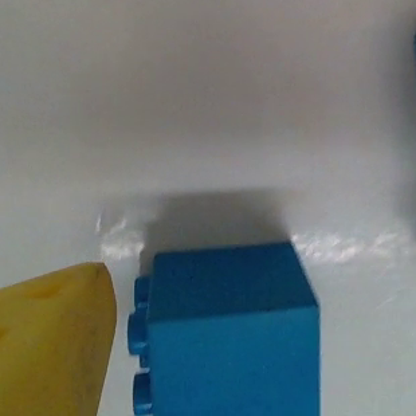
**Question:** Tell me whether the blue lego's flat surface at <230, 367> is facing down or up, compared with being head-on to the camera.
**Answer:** Down.

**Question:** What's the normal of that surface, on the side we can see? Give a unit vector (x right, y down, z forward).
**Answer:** [0.06, 0.38, -0.92]

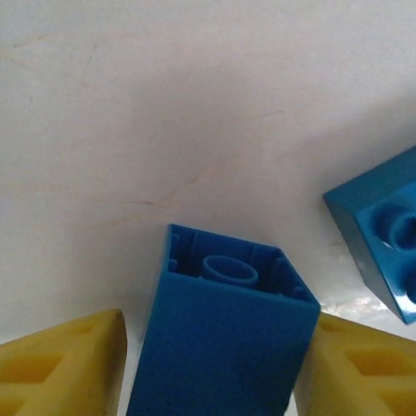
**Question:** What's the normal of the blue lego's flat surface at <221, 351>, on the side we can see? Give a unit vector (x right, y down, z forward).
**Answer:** [0.07, 0.22, -0.97]

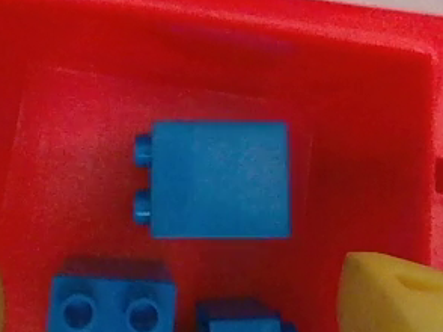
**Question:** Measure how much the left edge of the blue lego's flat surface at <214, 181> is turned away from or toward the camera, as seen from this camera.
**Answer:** 8 deg toward.

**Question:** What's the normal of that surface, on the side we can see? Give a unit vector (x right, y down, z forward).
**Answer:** [0.15, 0.00, -0.99]

